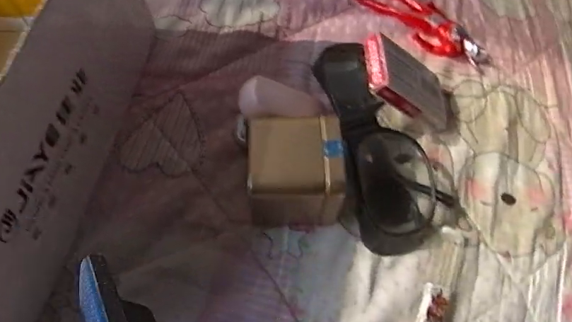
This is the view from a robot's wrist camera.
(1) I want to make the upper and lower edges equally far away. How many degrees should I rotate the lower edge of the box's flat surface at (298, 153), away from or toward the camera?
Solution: Turn it 28 degrees away from the camera
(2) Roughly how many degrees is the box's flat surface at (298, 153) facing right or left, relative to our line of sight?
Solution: 3 degrees right
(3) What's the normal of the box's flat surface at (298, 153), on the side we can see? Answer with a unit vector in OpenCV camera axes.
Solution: (0.02, -0.46, -0.89)
